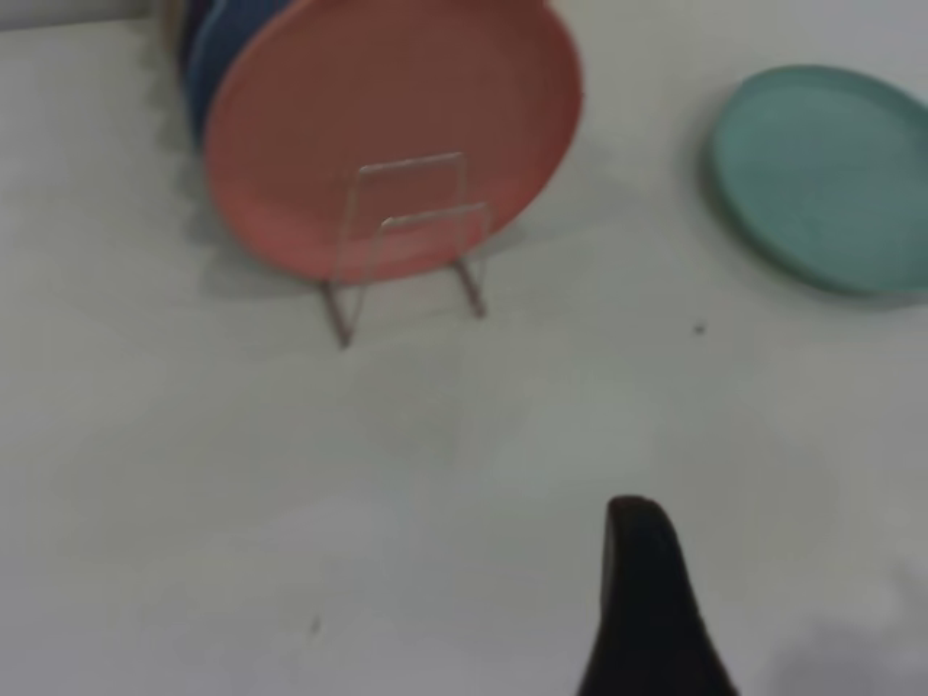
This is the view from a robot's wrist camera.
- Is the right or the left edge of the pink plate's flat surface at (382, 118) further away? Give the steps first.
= Normal (right, down, forward): x=0.33, y=0.80, z=-0.51
Result: Right
